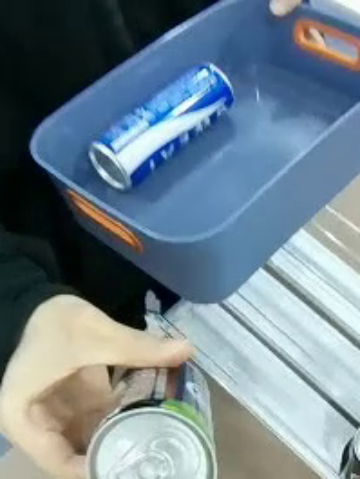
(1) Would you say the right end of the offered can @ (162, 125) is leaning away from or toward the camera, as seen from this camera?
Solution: away
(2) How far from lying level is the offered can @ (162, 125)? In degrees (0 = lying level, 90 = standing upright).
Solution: 1°
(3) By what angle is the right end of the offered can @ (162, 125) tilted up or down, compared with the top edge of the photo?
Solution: up by 37°
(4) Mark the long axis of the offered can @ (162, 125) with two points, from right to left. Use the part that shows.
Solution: (227, 78) and (98, 174)
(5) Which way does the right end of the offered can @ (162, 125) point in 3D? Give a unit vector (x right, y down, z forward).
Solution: [0.71, -0.62, 0.32]
